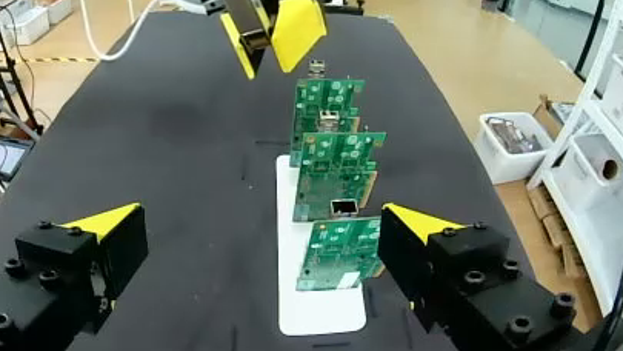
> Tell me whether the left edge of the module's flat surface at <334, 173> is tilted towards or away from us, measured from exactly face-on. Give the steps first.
Normal (right, down, forward): (0.08, 0.75, -0.66)
Result: towards
